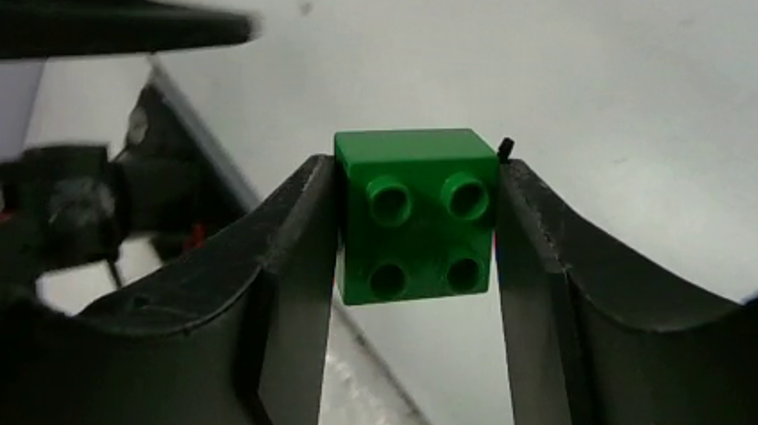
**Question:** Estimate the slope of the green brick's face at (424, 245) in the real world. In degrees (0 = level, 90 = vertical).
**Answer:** 52°.

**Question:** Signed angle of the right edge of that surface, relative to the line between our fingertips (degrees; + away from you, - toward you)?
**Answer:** 10

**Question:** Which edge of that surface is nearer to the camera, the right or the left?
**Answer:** The left edge.

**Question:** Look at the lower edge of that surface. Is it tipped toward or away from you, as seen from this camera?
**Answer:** Away from me.

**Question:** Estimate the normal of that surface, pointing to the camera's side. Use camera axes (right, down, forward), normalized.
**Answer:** x=0.10, y=0.45, z=-0.89

